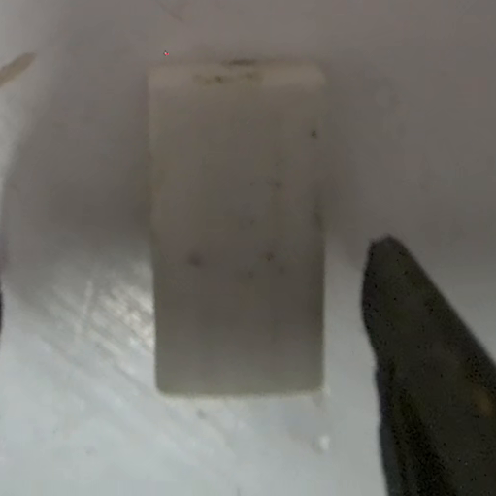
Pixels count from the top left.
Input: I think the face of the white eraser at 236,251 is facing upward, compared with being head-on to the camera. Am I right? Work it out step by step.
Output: Normal (right, down, forward): x=0.11, y=0.53, z=-0.84
Result: No
